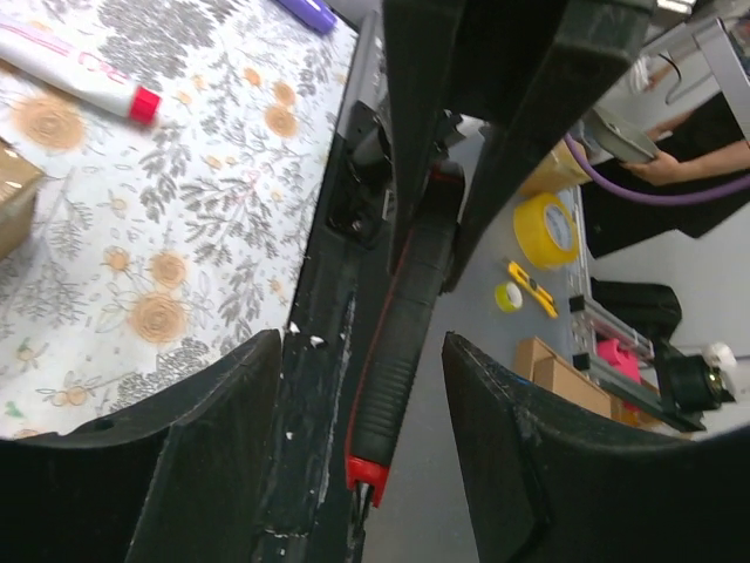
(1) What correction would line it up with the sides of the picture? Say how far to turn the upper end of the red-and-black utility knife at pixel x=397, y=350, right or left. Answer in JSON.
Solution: {"turn": "left", "degrees": 15}
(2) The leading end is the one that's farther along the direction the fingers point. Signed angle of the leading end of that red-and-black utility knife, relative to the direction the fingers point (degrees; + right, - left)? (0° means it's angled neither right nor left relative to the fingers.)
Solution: 16
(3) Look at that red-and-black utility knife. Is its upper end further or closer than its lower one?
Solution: further
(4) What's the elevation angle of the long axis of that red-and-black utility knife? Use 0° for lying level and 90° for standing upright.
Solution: 4 deg
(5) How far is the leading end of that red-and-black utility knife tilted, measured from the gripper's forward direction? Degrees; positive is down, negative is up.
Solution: -10
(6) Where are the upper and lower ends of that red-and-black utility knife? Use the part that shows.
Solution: x=449, y=161 and x=340, y=557
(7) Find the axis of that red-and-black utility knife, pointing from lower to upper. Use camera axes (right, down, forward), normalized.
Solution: (0.27, -0.83, 0.49)
